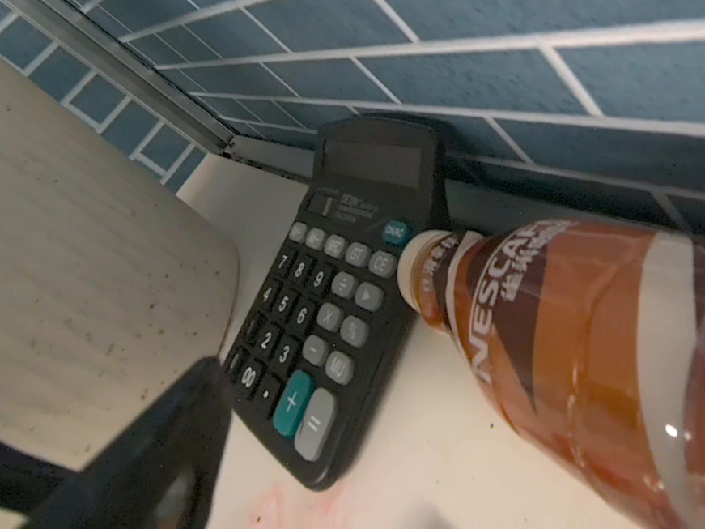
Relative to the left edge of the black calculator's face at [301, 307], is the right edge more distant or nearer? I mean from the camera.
nearer
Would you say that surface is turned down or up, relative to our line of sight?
up
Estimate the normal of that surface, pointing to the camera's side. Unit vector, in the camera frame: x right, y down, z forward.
x=-0.75, y=-0.36, z=-0.56
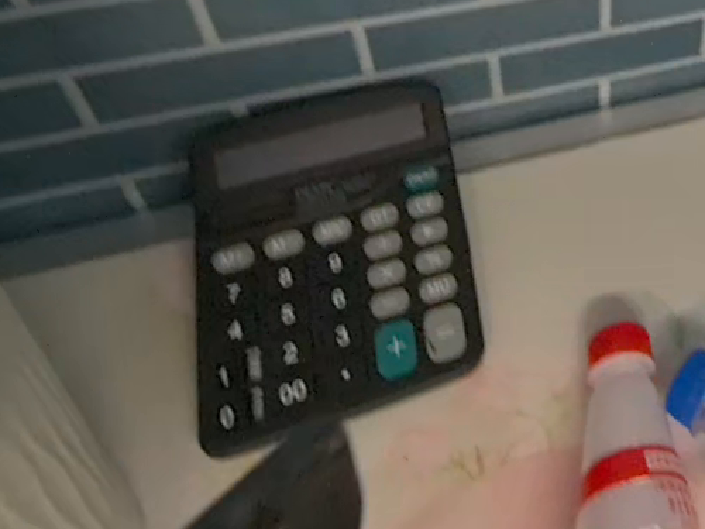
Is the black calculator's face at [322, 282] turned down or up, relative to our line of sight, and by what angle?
20° up
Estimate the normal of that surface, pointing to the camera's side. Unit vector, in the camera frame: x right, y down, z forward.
x=-0.18, y=-0.35, z=-0.92
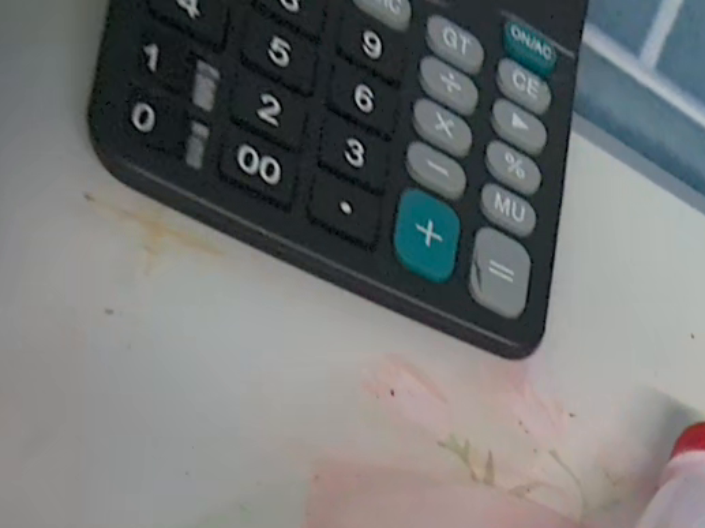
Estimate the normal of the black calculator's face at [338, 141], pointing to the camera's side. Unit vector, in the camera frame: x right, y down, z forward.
x=0.16, y=-0.56, z=-0.81
